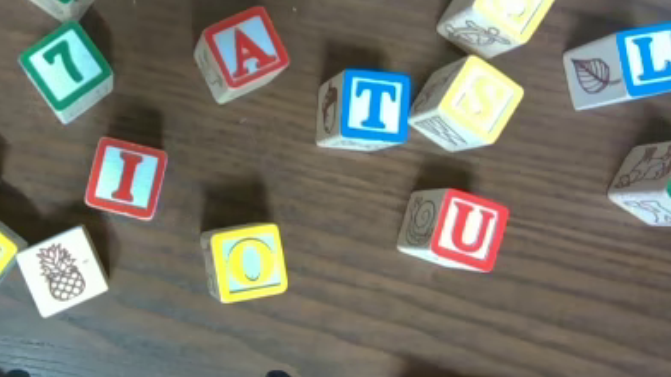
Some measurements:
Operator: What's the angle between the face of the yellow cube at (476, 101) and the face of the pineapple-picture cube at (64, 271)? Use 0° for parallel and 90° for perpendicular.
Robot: 1 degree
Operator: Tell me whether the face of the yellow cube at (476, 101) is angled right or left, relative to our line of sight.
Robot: Right
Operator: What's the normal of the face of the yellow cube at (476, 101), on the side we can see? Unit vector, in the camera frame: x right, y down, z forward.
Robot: x=0.37, y=-0.05, z=-0.93
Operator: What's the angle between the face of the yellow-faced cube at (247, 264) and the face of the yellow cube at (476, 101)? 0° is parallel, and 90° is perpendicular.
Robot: 0 degrees
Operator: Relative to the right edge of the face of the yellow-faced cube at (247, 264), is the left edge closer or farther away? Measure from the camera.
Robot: Closer
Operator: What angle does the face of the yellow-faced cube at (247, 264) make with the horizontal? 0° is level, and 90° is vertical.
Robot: 1 degree
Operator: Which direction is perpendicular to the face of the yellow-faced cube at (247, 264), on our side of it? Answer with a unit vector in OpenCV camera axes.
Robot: x=0.36, y=-0.04, z=-0.93
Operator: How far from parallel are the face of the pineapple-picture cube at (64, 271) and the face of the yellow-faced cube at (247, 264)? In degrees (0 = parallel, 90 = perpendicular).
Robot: 1 degree
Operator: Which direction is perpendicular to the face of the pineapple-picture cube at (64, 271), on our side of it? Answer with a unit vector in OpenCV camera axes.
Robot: x=0.38, y=-0.03, z=-0.92
